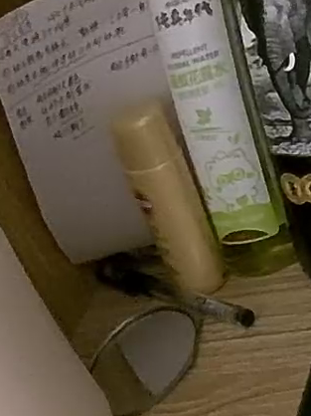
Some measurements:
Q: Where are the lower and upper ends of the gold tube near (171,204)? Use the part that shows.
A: (212,298) and (136,107)
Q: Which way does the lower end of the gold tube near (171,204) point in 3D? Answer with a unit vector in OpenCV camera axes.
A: x=0.41, y=0.83, z=0.36
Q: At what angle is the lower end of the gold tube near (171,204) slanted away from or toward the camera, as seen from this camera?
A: 22° away
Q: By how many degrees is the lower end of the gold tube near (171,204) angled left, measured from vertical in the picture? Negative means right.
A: -22
